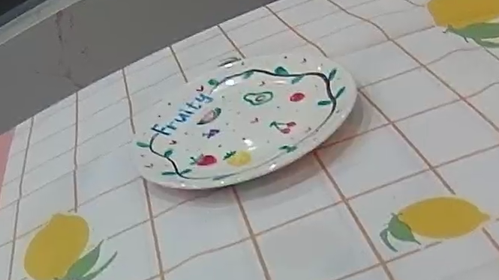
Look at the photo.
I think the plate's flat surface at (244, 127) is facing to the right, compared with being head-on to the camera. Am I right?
No
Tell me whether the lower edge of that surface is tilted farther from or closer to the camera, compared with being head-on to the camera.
Closer to the camera
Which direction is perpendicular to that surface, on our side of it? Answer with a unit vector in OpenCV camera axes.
[-0.34, -0.79, -0.52]
